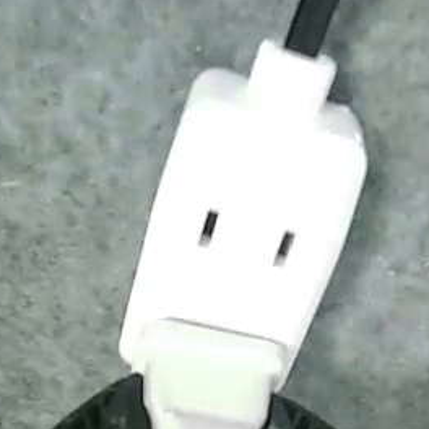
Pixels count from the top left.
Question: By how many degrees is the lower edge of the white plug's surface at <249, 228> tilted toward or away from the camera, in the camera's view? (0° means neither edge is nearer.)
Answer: away from the camera by 21 degrees

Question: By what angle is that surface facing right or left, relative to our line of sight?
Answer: left by 6 degrees

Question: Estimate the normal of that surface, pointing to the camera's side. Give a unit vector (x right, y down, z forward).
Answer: [-0.14, 0.34, -0.93]

